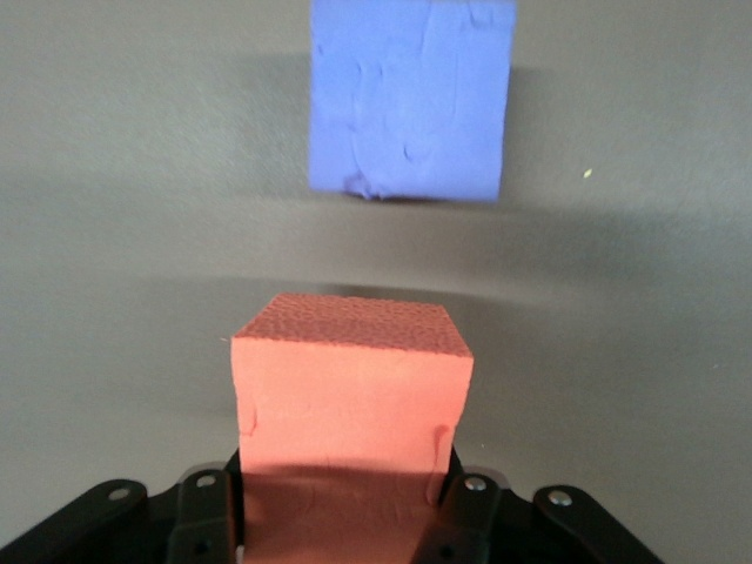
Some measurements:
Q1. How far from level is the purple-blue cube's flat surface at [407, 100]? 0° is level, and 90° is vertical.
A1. 1 degree

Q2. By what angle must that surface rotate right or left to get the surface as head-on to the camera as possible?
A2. 0 degrees

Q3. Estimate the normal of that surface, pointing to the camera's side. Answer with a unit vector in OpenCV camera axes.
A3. x=-0.07, y=0.22, z=-0.97

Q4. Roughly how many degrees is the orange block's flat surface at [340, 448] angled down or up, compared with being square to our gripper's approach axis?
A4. 10 degrees down

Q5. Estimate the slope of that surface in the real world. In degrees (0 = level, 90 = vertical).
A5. 5 degrees

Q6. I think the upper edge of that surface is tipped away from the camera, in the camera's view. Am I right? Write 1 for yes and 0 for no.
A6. 0

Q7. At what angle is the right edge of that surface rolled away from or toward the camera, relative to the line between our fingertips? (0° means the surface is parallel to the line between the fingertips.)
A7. 1 degree away

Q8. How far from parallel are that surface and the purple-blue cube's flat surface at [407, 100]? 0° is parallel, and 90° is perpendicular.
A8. 5 degrees

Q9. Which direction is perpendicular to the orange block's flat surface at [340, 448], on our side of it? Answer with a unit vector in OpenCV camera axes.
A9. x=0.02, y=0.25, z=-0.97

